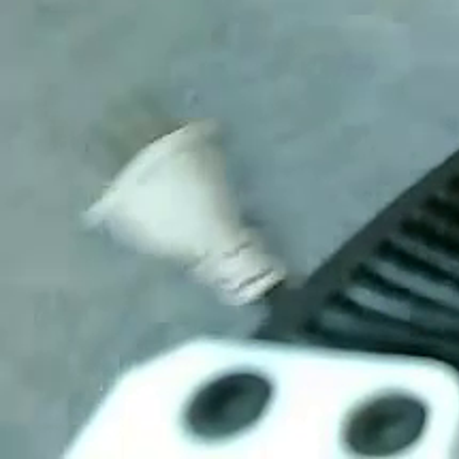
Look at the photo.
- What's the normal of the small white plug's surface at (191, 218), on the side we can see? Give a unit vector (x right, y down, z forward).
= x=-0.61, y=0.36, z=-0.71
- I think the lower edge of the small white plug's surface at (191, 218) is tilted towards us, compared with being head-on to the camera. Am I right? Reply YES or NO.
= NO
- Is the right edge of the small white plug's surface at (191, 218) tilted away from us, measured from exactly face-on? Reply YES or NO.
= NO
